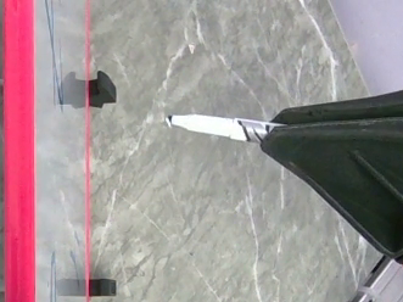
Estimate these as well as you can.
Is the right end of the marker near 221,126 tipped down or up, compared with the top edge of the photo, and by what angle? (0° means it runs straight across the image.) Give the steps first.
Ends: right 278,134; left 167,119
Result: 8° down
